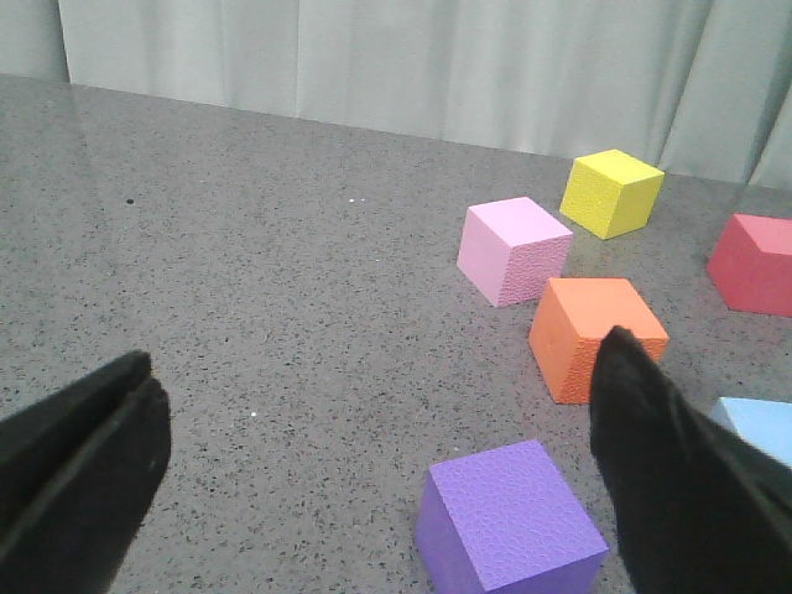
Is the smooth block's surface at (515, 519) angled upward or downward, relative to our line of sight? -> up
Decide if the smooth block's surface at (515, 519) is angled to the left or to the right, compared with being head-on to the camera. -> right
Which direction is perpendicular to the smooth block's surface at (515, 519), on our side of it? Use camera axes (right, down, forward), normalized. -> (0.09, -0.78, -0.62)
